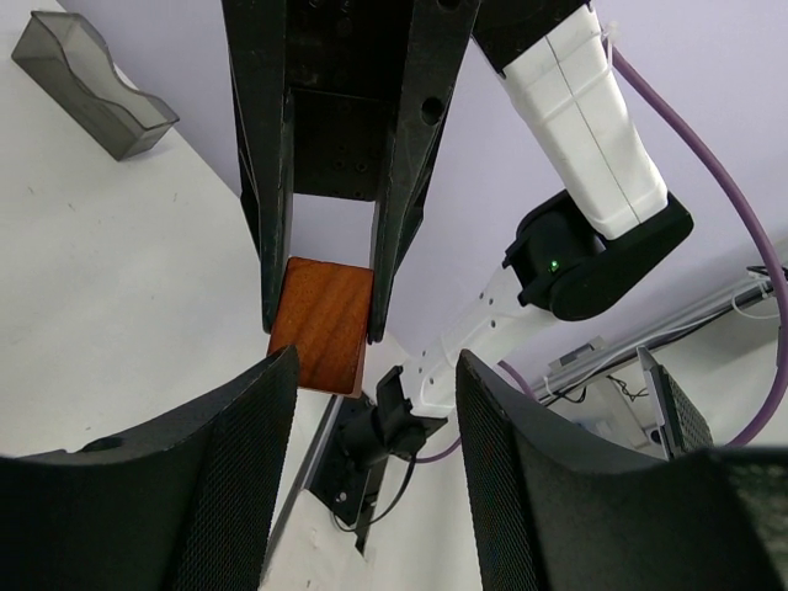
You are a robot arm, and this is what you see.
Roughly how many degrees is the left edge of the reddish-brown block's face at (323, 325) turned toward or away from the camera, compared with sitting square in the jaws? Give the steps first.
Normal (right, down, forward): x=0.01, y=-0.25, z=-0.97
Line between the fingertips: x=1.00, y=0.01, z=0.00
Result: 1° toward
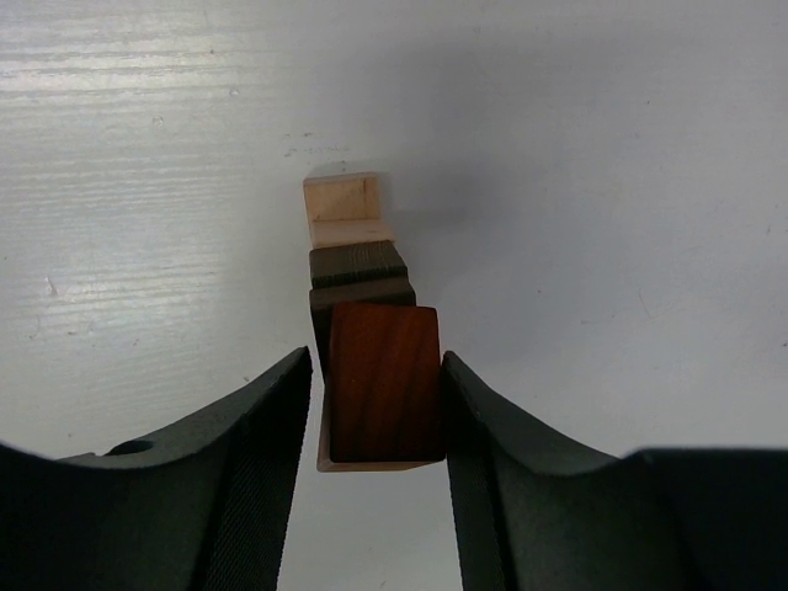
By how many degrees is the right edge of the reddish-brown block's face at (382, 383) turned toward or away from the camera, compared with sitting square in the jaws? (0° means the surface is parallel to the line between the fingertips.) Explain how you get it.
Normal (right, down, forward): x=0.20, y=-0.35, z=-0.92
Line between the fingertips: x=1.00, y=0.01, z=0.00
Result: 11° away
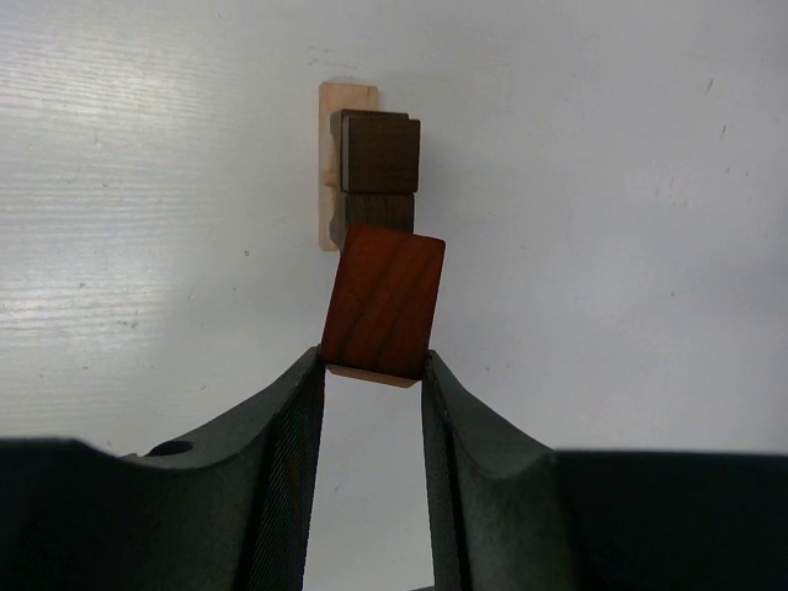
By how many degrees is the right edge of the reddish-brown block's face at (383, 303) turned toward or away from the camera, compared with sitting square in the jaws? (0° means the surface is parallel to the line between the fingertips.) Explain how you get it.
Normal (right, down, forward): x=0.09, y=-0.14, z=-0.99
Line between the fingertips: x=1.00, y=0.01, z=0.00
Result: 5° away
